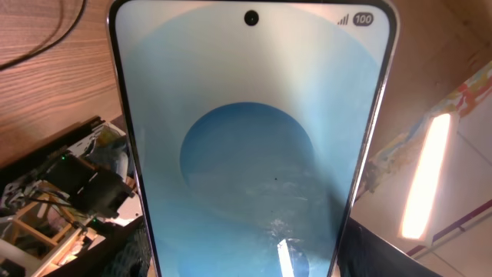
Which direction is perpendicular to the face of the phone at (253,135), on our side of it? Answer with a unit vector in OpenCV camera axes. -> [0.01, 0.41, -0.91]
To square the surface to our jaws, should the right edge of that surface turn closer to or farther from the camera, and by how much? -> turn it closer to the camera by 1°
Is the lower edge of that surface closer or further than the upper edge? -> further
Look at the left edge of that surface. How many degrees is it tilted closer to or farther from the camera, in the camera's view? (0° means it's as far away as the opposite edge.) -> closer by 2°
